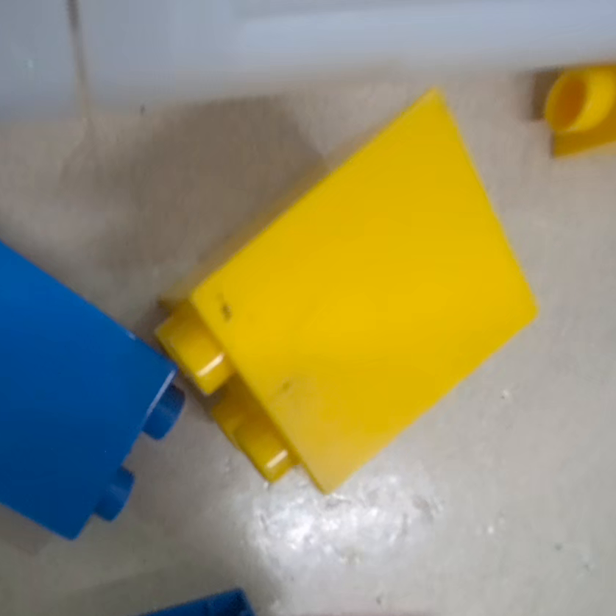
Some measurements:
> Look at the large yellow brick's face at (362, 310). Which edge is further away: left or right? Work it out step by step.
Normal (right, down, forward): x=0.39, y=0.02, z=-0.92
Result: The right edge
